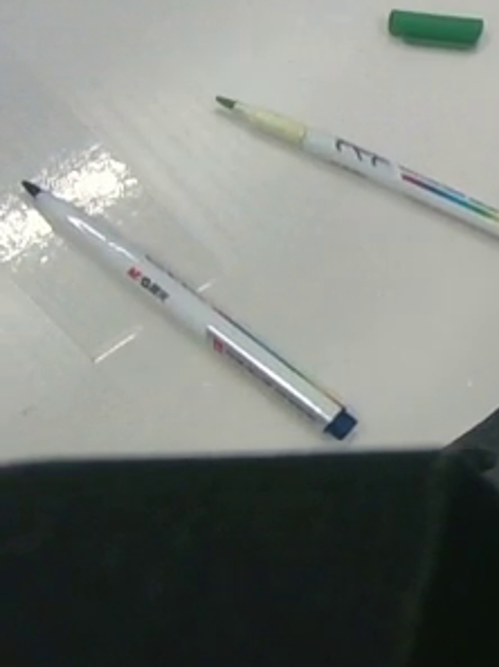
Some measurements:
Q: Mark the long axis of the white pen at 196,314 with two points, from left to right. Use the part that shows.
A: 22,183 and 350,430
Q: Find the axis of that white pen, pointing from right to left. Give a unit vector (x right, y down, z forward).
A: x=-0.76, y=-0.65, z=0.11
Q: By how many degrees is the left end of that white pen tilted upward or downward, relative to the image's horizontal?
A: up by 37°
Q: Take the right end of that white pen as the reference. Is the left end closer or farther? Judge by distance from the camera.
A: farther
